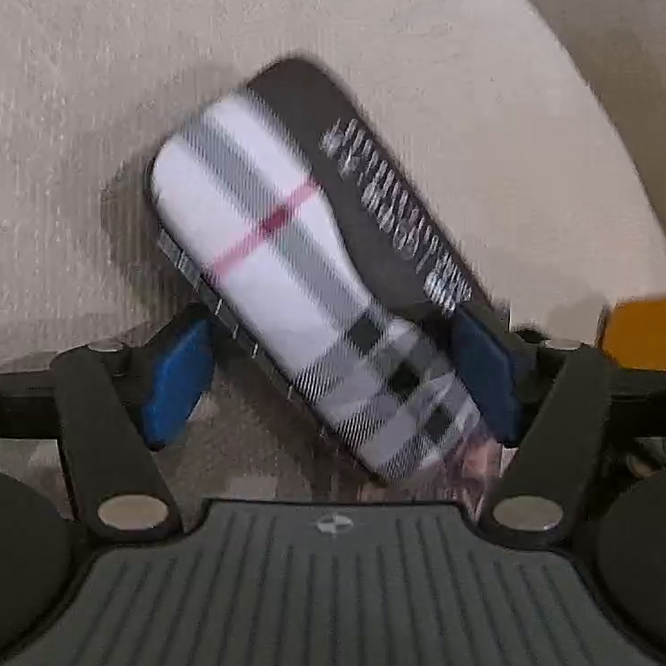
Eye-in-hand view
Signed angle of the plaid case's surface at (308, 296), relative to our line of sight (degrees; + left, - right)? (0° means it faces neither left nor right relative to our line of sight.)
-24
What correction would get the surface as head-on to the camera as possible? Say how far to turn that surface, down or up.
turn it 3° up
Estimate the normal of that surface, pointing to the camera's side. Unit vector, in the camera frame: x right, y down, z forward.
x=0.43, y=0.09, z=-0.90
